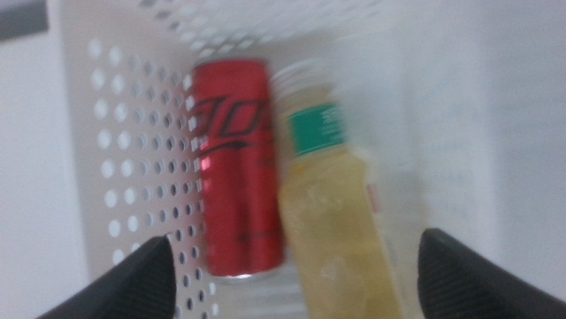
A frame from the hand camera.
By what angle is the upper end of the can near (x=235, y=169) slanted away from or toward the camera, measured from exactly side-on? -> 0°
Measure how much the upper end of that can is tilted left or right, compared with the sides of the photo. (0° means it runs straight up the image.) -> left by 5°
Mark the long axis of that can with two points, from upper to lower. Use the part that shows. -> (x=225, y=59) and (x=245, y=280)
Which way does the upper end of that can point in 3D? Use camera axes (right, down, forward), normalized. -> (-0.09, -1.00, 0.01)
